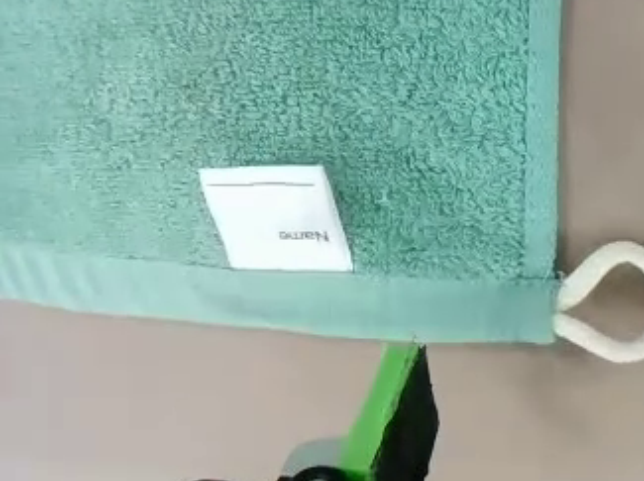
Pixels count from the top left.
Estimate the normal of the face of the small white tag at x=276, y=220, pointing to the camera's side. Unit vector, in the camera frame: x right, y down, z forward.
(-0.28, 0.36, -0.89)
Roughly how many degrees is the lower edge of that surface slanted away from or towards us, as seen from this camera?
21 degrees away from us.
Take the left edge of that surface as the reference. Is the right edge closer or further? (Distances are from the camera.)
Closer.
